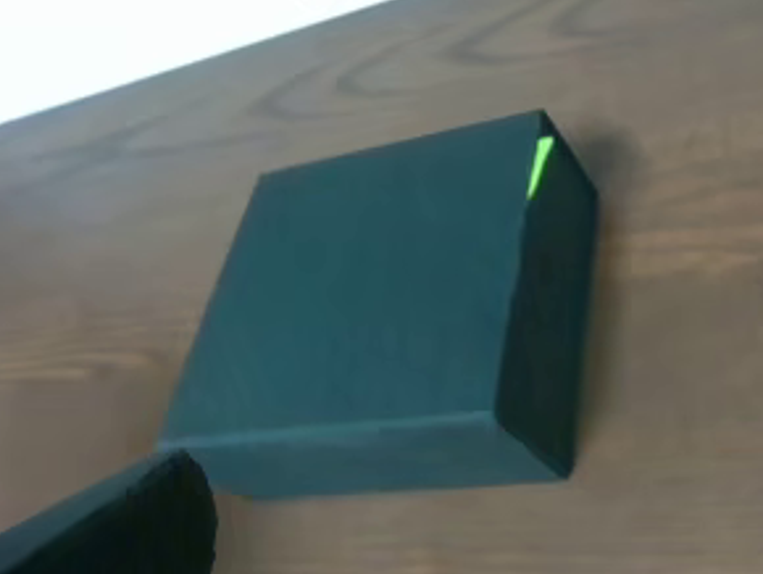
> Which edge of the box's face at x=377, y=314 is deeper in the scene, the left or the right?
Left
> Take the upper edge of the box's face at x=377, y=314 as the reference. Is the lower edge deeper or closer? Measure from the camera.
Closer
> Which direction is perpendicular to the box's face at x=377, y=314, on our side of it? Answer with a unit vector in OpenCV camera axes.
(-0.56, -0.50, -0.66)
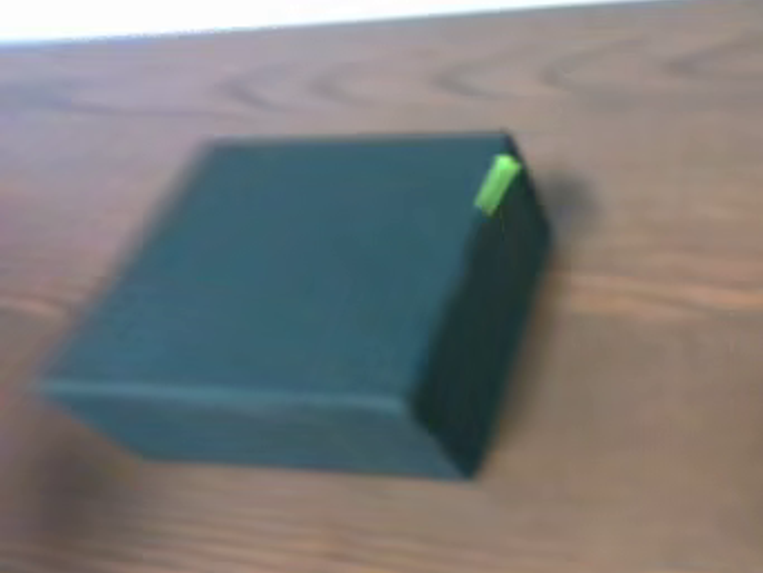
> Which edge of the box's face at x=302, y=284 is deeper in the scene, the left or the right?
Left
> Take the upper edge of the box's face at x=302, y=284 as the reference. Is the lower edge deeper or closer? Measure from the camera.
Closer
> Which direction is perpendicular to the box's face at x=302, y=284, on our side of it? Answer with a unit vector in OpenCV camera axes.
(-0.44, -0.62, -0.65)
